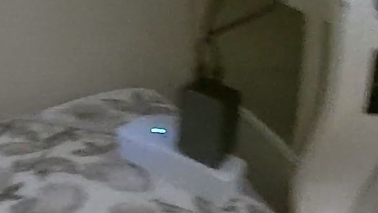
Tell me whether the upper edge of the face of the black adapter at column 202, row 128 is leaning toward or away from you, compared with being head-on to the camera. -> Toward.
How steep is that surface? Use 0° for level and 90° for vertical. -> 88 degrees.
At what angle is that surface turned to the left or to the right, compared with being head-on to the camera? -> Left by 27 degrees.
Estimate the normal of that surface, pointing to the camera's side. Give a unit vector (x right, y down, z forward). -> [-0.44, 0.34, -0.83]
